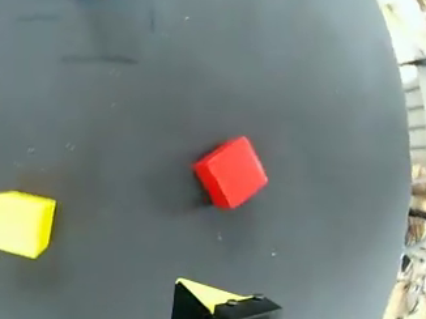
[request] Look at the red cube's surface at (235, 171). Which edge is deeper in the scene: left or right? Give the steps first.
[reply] Normal (right, down, forward): [0.34, -0.08, -0.94]
Result: right
